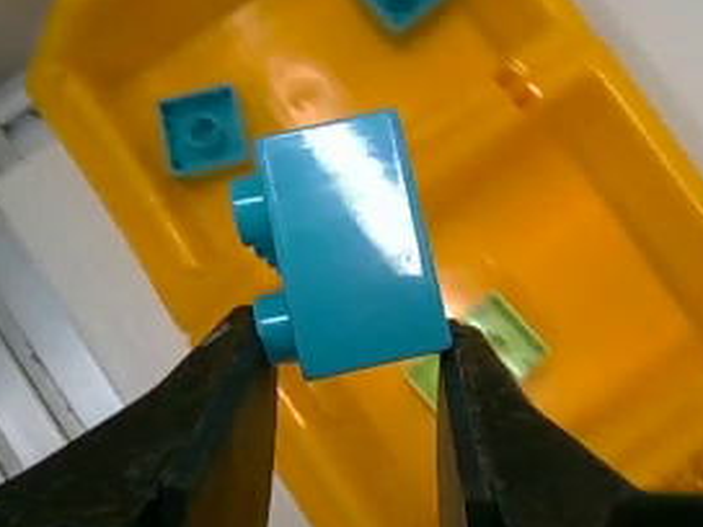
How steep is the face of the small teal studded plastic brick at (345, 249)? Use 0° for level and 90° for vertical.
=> 5 degrees
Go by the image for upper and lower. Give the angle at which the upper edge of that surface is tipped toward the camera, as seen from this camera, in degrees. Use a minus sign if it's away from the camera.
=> -5
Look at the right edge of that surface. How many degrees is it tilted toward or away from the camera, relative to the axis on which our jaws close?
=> 0 degrees
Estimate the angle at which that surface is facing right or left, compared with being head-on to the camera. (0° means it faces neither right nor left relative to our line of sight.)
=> left by 3 degrees
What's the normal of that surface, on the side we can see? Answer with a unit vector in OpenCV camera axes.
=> [-0.05, -0.06, -1.00]
